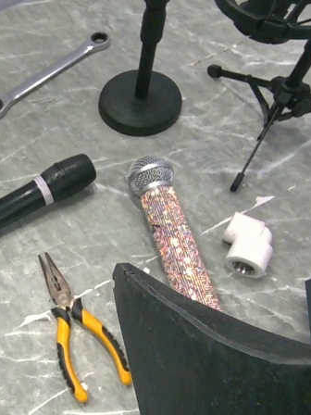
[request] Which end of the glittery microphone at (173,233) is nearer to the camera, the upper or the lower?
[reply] The lower end
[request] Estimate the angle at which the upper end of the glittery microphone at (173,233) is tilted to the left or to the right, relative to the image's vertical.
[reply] 22 degrees to the left
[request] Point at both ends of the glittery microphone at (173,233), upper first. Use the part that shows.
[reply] (142,157) and (206,313)
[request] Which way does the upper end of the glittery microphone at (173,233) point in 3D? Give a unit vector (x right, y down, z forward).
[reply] (-0.33, -0.86, 0.39)
